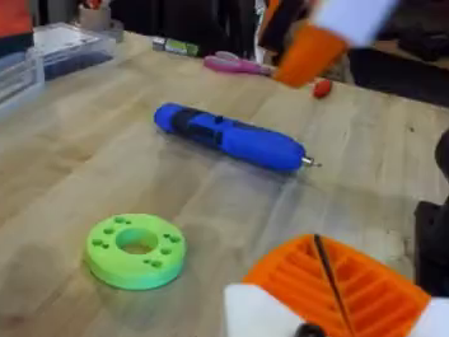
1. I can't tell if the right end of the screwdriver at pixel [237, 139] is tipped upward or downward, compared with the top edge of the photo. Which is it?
Down
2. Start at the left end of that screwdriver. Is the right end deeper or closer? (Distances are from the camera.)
Closer
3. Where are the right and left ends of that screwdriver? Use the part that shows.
[320, 165] and [155, 113]
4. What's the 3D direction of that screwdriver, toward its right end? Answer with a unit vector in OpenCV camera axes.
x=0.88, y=0.30, z=-0.36
